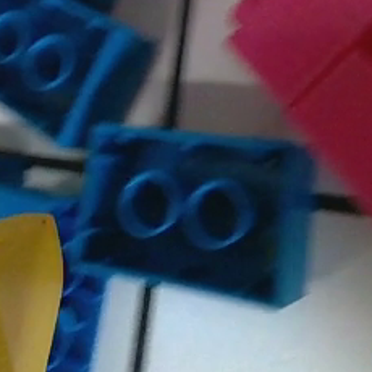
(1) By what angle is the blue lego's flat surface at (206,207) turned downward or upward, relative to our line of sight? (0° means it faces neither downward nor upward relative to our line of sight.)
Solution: 0 degrees
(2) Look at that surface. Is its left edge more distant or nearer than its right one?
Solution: more distant
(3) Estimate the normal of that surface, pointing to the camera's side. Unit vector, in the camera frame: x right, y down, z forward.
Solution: [-0.44, -0.03, -0.90]
